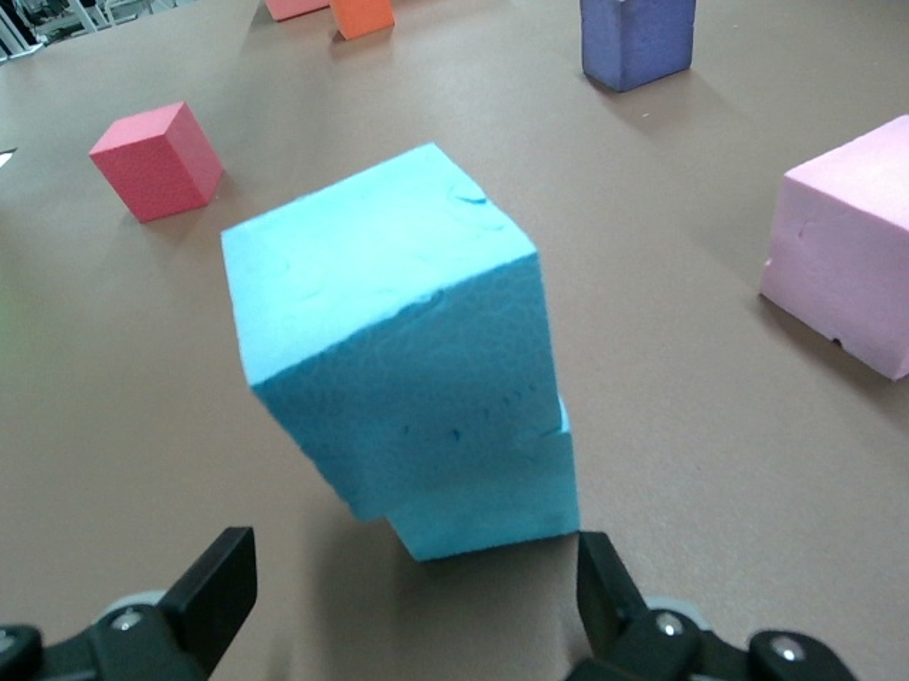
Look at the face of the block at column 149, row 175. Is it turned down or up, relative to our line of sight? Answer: Down.
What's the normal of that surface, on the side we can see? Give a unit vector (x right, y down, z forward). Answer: (0.11, 0.68, -0.73)
